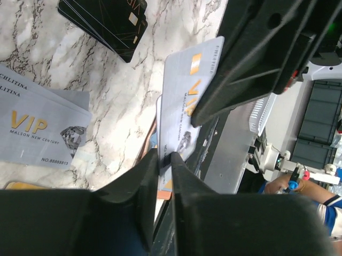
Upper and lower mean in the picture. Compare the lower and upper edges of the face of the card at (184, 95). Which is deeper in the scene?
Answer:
Lower
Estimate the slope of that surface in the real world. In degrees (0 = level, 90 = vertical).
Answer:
14°
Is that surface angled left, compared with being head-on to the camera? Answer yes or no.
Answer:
No
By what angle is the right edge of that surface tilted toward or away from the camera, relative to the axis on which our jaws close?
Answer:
47° away
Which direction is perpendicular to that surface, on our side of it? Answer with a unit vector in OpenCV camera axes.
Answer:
[0.73, 0.46, -0.50]
